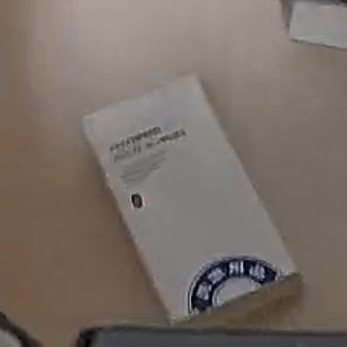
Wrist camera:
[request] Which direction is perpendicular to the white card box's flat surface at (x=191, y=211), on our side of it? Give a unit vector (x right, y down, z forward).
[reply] [-0.09, -0.39, -0.92]
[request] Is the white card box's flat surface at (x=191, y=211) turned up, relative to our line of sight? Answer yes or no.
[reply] yes
